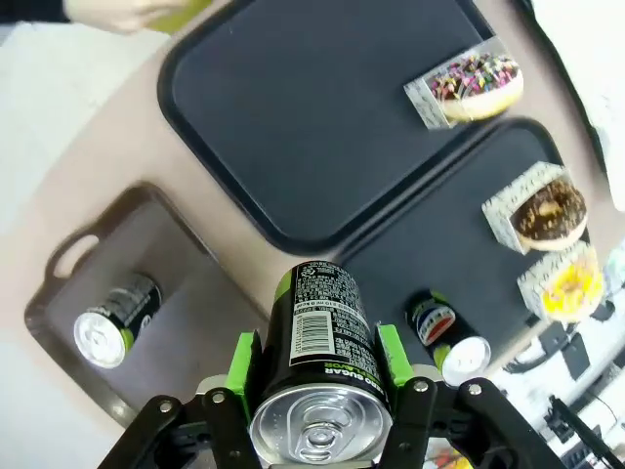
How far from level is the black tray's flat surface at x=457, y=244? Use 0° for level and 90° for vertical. 0 deg
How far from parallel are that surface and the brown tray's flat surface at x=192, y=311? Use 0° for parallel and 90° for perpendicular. 0 deg
